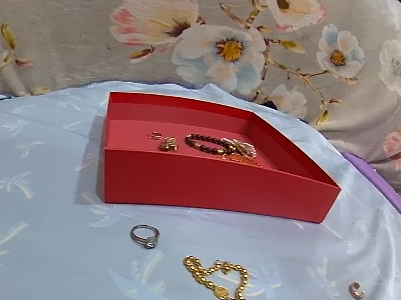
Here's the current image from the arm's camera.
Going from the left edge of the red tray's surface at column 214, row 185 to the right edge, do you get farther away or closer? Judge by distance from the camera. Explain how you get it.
Normal (right, down, forward): x=0.26, y=0.41, z=-0.87
Result: Farther away.
